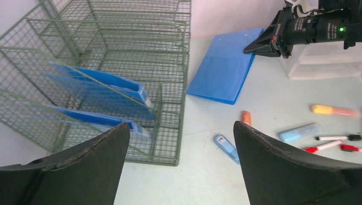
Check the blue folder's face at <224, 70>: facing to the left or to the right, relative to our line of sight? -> left
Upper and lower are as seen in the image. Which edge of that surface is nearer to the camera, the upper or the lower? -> lower
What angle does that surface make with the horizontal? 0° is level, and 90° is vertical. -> 34 degrees
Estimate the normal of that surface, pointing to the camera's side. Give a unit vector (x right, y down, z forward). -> (-0.57, -0.52, -0.63)
